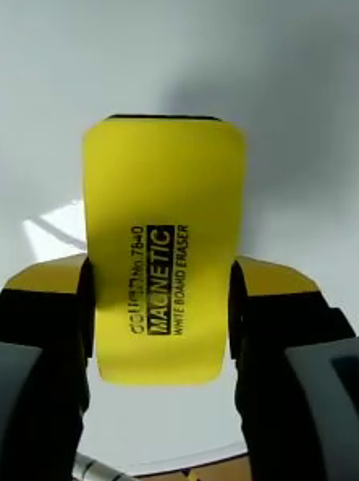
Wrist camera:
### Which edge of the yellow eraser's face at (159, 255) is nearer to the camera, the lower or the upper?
Upper.

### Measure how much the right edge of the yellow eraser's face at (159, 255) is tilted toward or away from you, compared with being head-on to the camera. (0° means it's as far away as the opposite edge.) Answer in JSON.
{"direction": "none", "degrees": 0}

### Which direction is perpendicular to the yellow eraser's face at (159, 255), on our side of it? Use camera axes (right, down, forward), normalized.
x=0.07, y=0.36, z=-0.93

